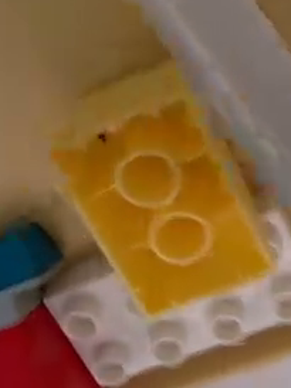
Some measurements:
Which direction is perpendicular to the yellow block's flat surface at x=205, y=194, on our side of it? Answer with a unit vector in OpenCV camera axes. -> (-0.05, 0.47, -0.88)
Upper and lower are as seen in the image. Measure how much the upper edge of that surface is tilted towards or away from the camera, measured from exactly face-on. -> 28° towards
